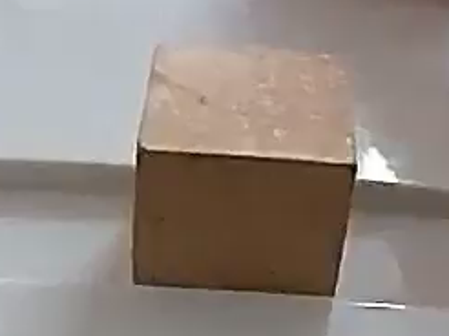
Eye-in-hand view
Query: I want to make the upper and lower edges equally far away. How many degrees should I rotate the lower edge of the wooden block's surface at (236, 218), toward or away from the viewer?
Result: Turn it 33 deg toward the viewer.
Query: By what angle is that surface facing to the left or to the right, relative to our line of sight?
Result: 3 deg left.
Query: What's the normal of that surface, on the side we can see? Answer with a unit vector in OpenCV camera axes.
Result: (-0.06, 0.51, -0.86)
